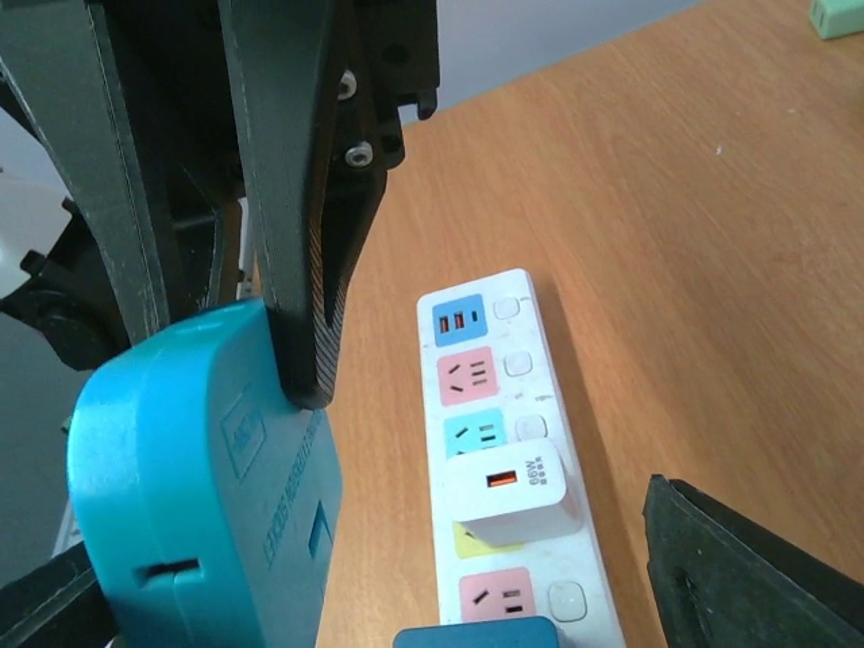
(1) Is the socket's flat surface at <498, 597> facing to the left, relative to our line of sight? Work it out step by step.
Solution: Normal (right, down, forward): [-0.33, -0.57, -0.75]
Result: Yes.
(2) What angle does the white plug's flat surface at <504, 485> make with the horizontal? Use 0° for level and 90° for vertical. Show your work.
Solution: Normal (right, down, forward): [-0.34, -0.52, -0.78]
Up: [-0.32, -0.56, -0.76]
Result: 3°.
